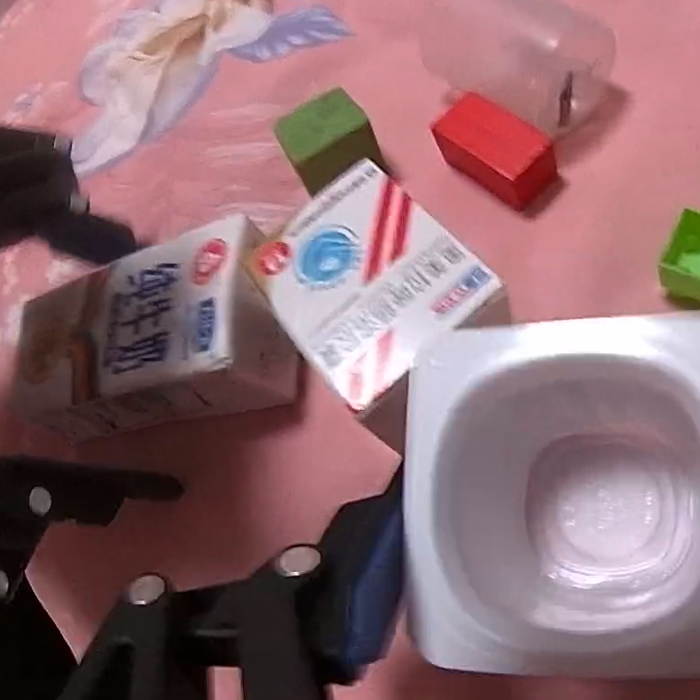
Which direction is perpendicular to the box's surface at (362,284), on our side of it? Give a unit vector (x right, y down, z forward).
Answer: [-0.34, -0.35, -0.87]
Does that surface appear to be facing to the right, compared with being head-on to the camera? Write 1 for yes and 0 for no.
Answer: 0
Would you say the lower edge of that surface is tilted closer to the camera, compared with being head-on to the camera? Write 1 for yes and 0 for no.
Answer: 1
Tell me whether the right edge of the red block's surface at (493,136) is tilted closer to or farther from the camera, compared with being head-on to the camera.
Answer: Closer.
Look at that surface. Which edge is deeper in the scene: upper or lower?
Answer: Upper.
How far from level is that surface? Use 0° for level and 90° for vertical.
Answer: 4 degrees.
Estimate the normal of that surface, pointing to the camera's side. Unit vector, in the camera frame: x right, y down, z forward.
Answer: [-0.44, -0.27, -0.86]
